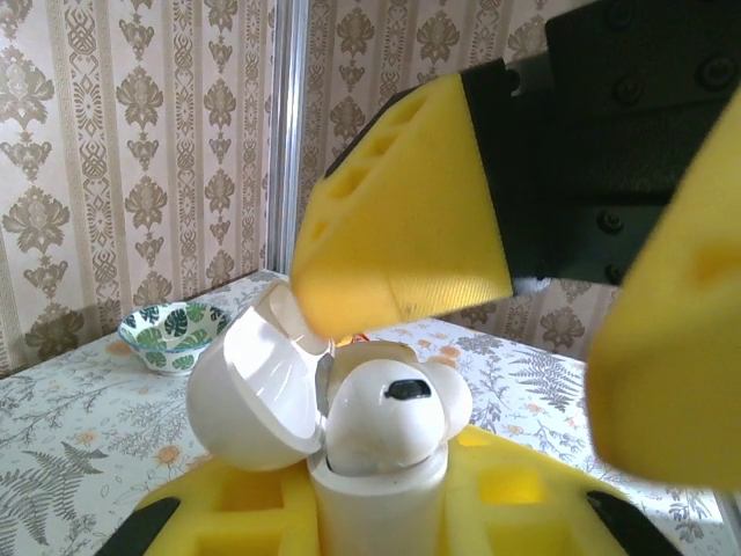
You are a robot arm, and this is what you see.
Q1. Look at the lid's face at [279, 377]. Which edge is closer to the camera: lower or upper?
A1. lower

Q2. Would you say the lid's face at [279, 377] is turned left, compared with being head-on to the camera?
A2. no

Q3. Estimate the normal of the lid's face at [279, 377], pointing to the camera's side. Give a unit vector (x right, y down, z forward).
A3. x=0.74, y=-0.66, z=-0.14

